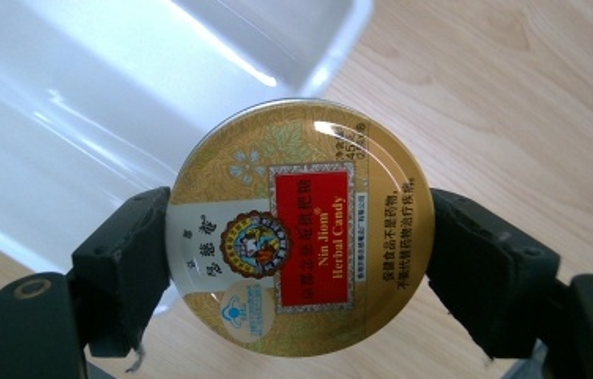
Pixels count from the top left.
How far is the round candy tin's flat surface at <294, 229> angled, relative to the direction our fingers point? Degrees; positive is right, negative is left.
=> 1
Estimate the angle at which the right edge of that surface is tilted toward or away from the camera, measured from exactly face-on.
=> Away from the camera by 6 degrees
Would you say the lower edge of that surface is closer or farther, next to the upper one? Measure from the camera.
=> Farther
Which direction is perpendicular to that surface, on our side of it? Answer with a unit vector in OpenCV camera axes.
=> (0.10, 0.17, -0.98)
